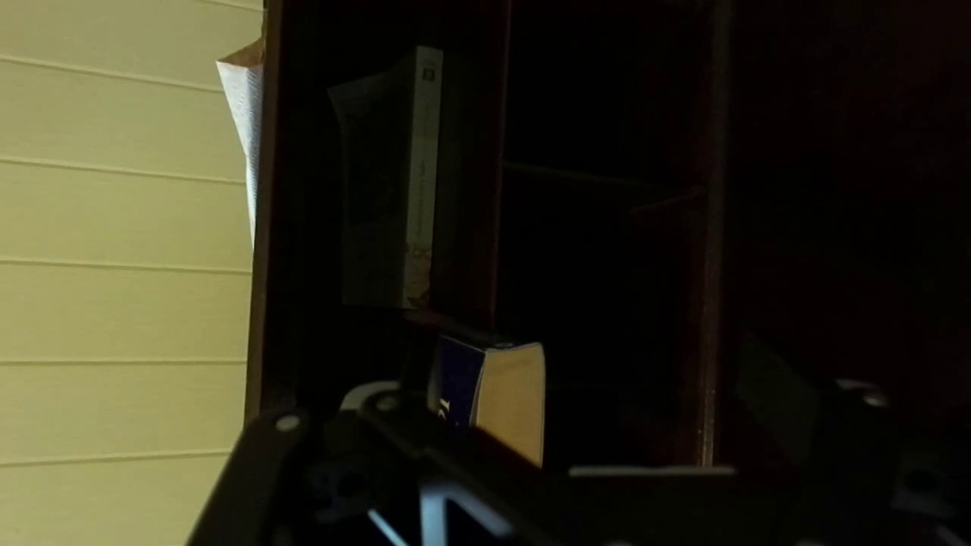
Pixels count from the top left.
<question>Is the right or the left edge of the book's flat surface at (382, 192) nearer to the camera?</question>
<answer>the right edge</answer>
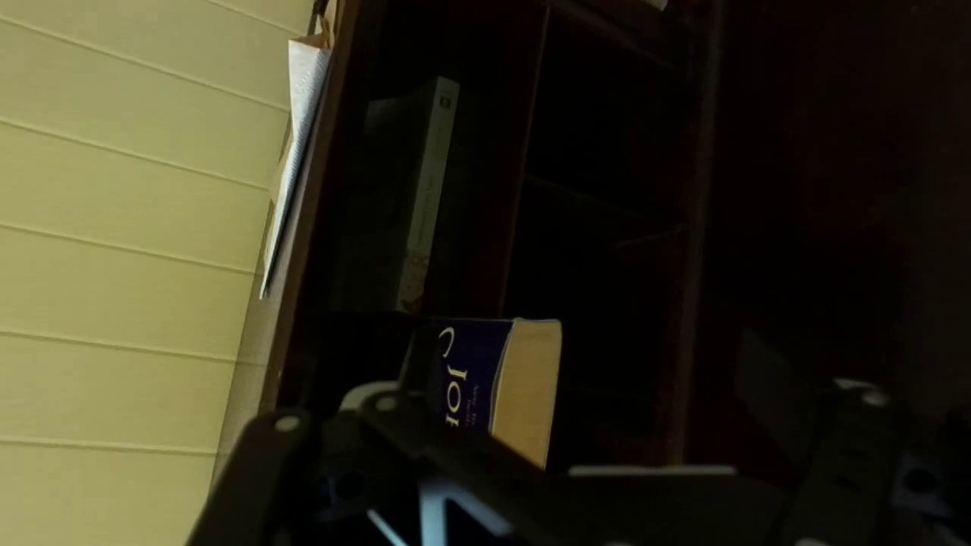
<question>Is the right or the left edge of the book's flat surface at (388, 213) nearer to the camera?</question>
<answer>the right edge</answer>
